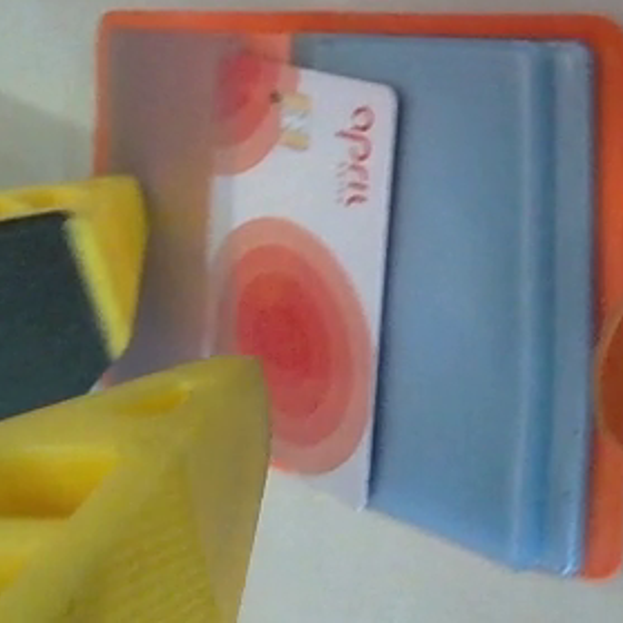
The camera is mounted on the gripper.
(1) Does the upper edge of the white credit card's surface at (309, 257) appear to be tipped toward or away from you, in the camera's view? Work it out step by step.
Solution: Normal (right, down, forward): [-0.71, 0.22, -0.67]
Result: Toward me
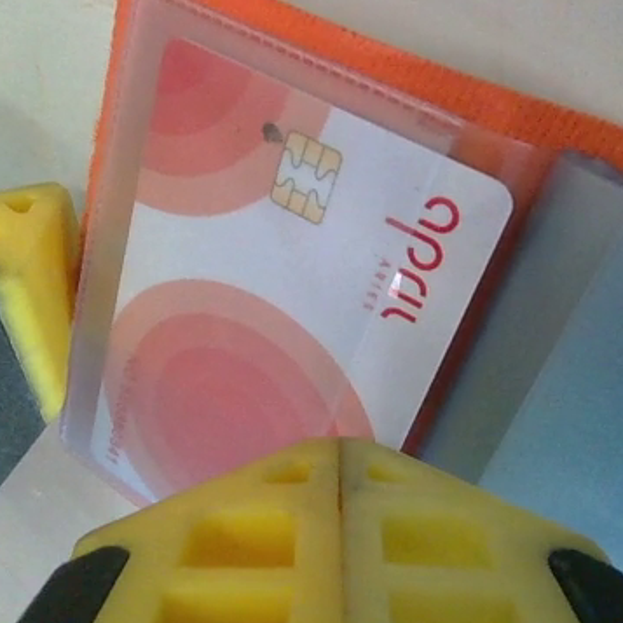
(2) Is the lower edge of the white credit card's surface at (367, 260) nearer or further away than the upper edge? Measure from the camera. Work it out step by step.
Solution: Normal (right, down, forward): [-0.41, 0.35, -0.85]
Result: Further away
